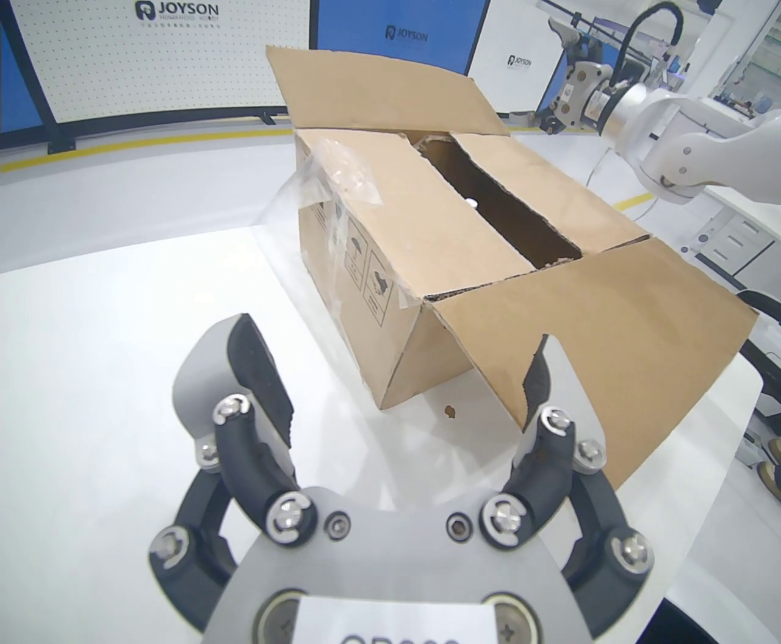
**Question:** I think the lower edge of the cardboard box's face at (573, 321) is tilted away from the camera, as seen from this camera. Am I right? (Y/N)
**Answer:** N

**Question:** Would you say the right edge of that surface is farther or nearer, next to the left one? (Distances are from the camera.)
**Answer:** farther

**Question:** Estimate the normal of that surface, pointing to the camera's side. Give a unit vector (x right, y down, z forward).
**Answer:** [0.17, -0.59, -0.79]

